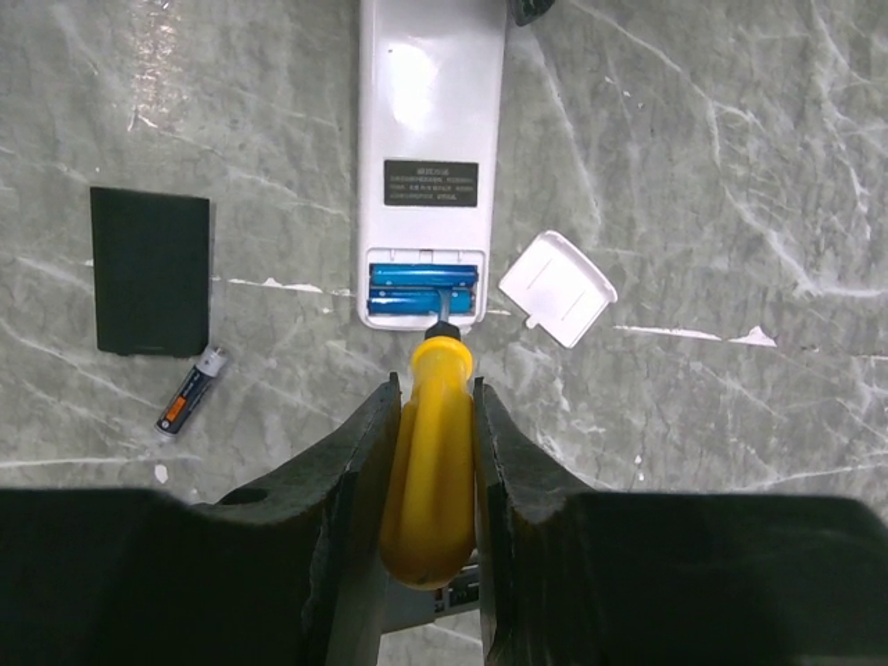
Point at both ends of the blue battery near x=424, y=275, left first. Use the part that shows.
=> x=371, y=274 and x=478, y=277
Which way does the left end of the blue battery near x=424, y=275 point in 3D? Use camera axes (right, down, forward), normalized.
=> [-0.98, 0.00, -0.22]
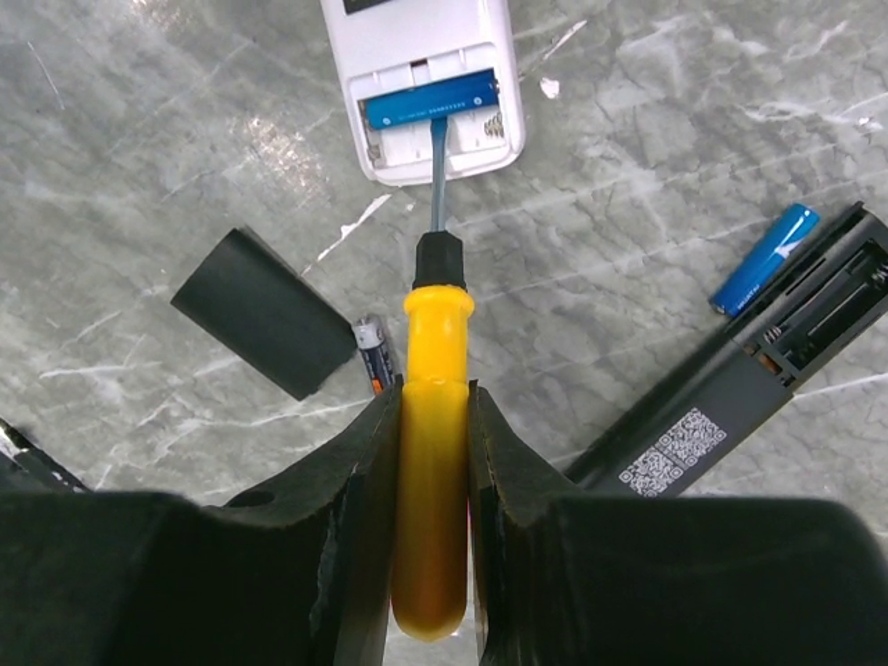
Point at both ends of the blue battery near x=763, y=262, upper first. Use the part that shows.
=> x=808, y=207 and x=721, y=313
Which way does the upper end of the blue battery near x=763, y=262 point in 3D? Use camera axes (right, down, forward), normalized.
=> [0.51, -0.80, -0.32]
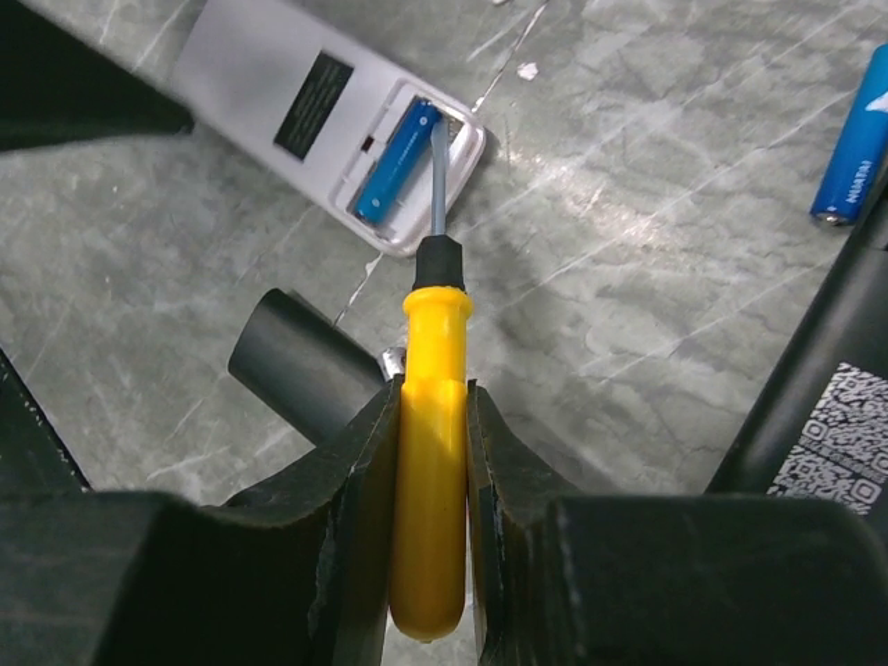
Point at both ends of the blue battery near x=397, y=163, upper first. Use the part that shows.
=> x=431, y=104 and x=363, y=220
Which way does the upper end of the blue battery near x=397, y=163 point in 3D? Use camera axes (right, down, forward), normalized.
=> [0.53, -0.83, -0.17]
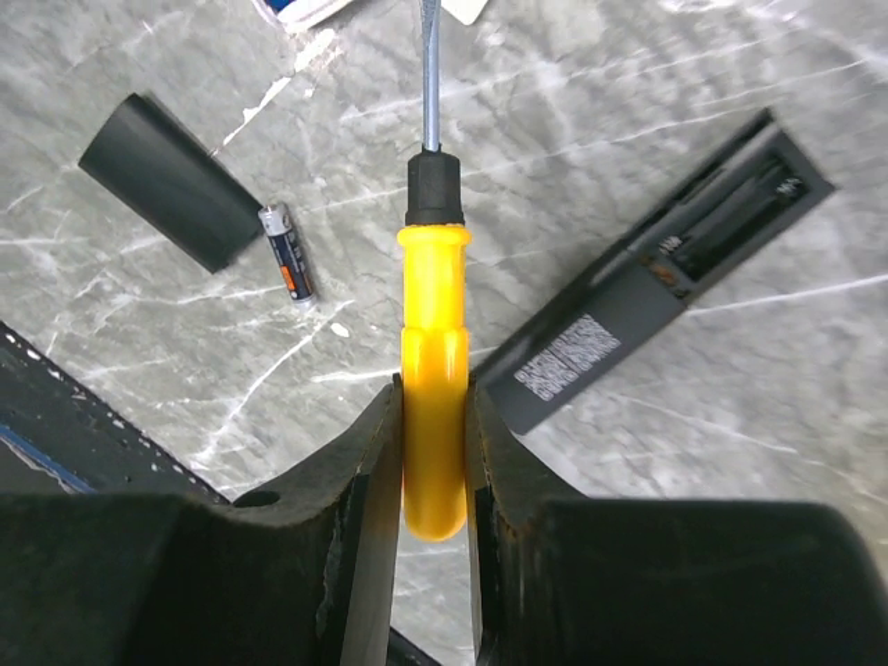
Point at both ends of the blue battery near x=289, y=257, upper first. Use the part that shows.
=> x=271, y=204 and x=306, y=308
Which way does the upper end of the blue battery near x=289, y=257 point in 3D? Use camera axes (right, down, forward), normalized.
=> [-0.18, -0.86, -0.48]
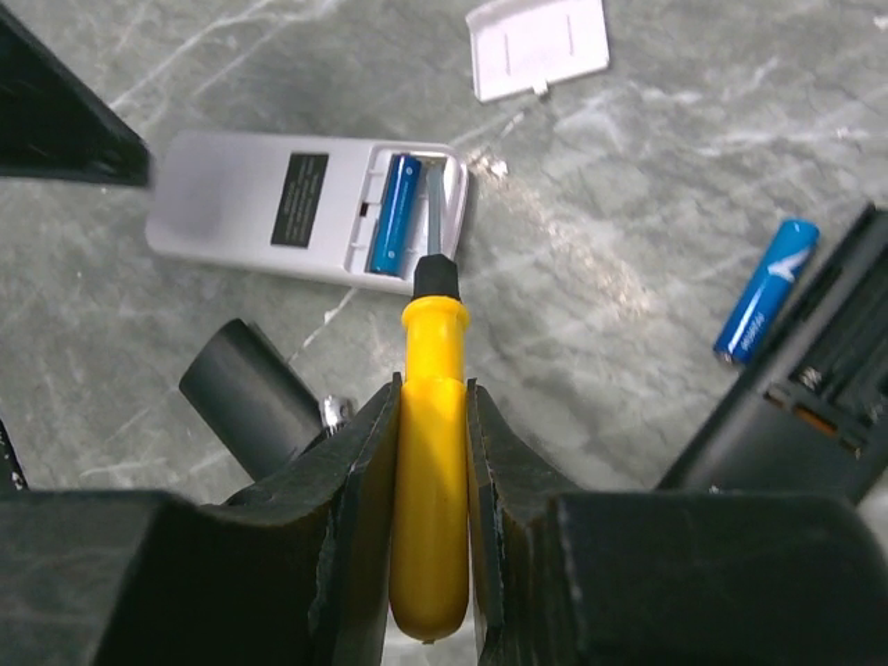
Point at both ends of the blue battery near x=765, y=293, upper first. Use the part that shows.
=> x=805, y=220 and x=728, y=361
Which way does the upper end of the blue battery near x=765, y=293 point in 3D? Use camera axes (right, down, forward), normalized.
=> [0.47, -0.88, -0.05]
